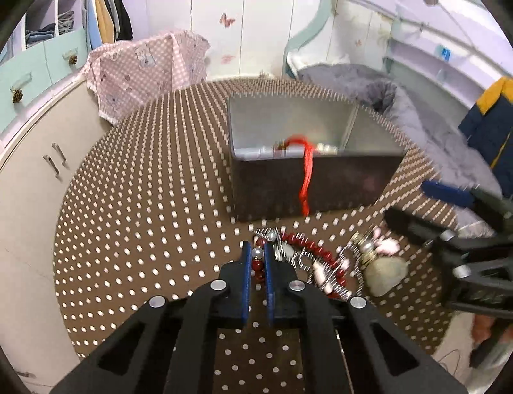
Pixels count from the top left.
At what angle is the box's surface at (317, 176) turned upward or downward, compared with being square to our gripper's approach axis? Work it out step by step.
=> Normal (right, down, forward): x=0.15, y=0.76, z=-0.63
Fingers: x=-0.01, y=-0.26, z=0.97
Result: 36° down
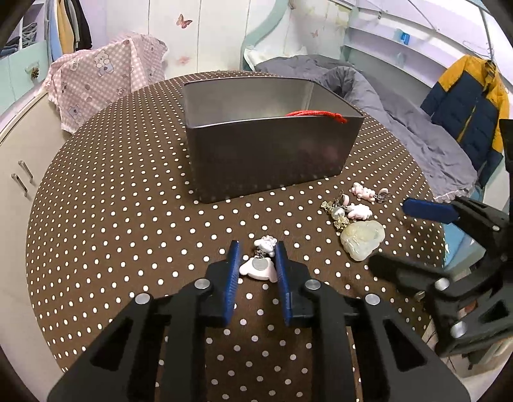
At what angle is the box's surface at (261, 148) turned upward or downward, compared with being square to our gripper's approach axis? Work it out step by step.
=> Normal (right, down, forward): x=0.34, y=0.75, z=-0.56
Fingers: x=-0.01, y=-0.28, z=0.96
Result: 37° down
